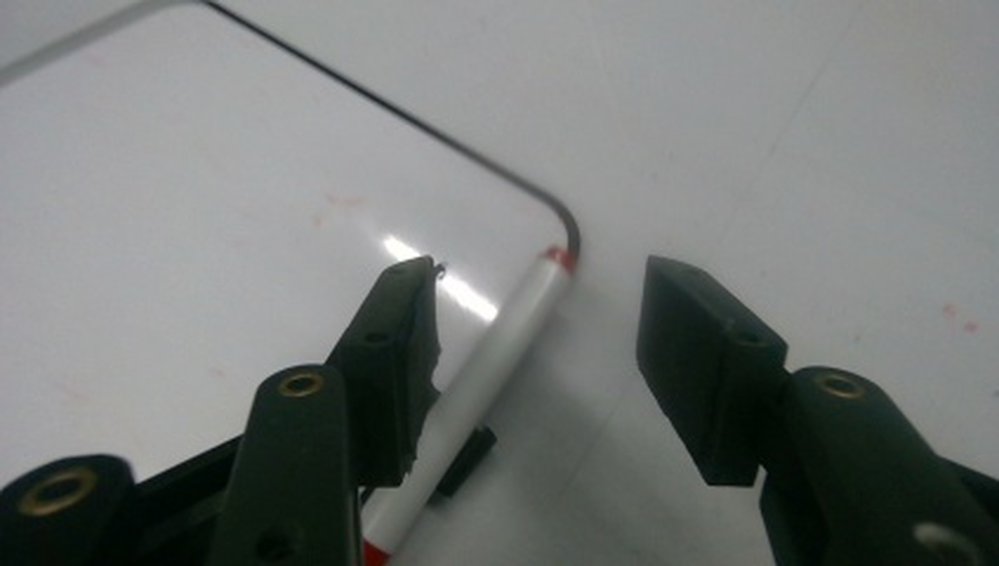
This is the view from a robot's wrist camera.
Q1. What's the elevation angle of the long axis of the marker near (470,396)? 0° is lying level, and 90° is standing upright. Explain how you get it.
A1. Ends: upper (564,251); lower (364,561)
Axis, lower to upper (right, down, forward): [0.50, -0.71, 0.49]
Up: [0.02, -0.53, -0.85]
Result: 2 deg

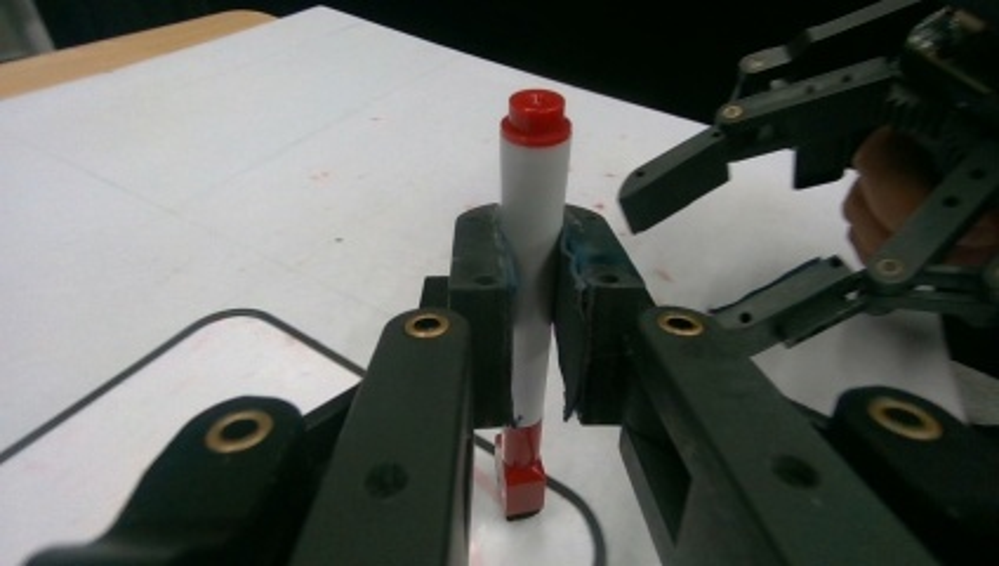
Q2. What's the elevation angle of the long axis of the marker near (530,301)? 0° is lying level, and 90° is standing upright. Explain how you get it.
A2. Ends: upper (540,90); lower (520,518)
Axis, lower to upper (right, down, forward): [0.01, -0.86, -0.51]
Up: [0.13, -0.73, -0.67]
Result: 76 deg

